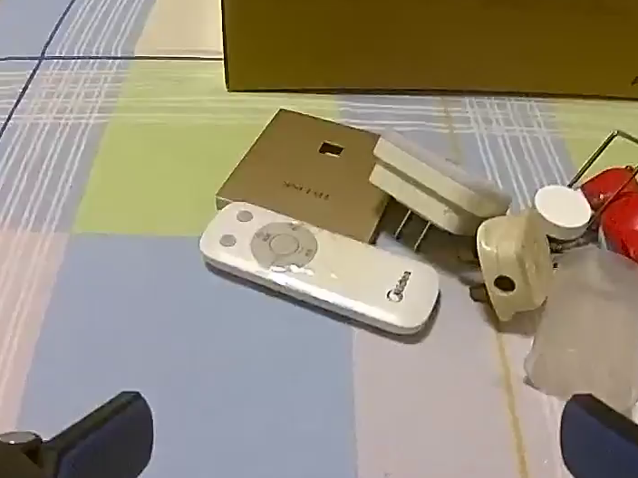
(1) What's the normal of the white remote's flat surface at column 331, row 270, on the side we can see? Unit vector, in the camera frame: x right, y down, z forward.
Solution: [0.03, -0.64, -0.77]
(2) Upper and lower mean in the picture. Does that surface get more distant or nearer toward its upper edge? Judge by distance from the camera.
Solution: more distant
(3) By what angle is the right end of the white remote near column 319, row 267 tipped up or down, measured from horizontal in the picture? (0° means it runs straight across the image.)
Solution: down by 20 degrees
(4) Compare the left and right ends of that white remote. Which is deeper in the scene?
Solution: the left end
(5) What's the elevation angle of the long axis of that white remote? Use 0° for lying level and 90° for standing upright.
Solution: 0 degrees
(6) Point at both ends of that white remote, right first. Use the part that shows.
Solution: column 434, row 308 and column 205, row 225
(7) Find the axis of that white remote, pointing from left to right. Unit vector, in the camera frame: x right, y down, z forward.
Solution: [0.92, 0.32, -0.23]
